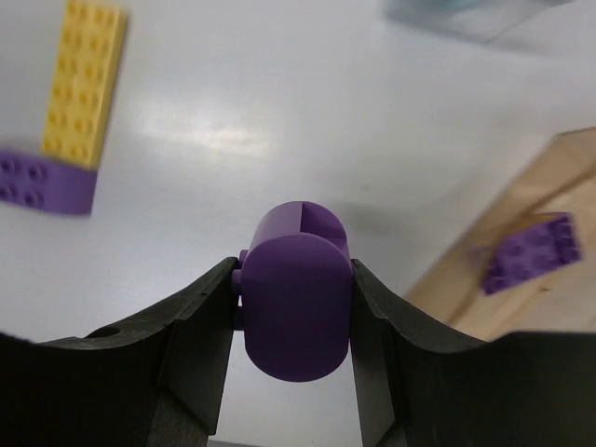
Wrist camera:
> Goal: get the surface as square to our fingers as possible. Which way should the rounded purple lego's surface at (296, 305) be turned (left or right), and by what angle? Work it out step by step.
Normal (right, down, forward): x=-0.10, y=0.31, z=-0.94
Fingers: x=0.02, y=-0.77, z=0.64
Result: turn it right by 5 degrees
